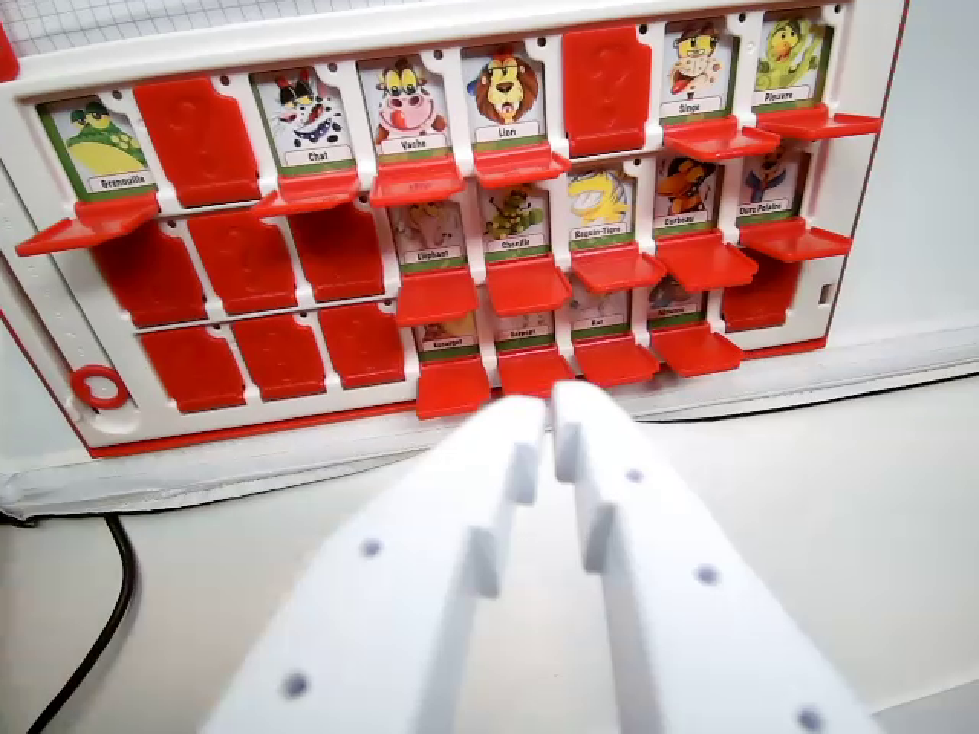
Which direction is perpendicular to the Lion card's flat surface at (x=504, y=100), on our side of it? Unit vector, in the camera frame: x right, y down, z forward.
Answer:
(0.11, 0.57, -0.82)
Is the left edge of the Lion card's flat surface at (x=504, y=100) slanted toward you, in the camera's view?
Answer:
yes
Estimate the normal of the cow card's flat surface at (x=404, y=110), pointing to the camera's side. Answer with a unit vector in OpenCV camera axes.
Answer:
(0.11, 0.56, -0.82)
